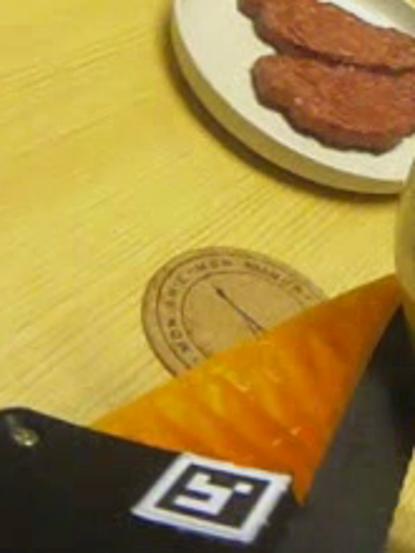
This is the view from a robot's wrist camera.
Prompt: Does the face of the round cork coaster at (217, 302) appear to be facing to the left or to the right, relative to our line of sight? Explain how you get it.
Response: Normal (right, down, forward): [0.18, -0.51, -0.84]
Result: To the right

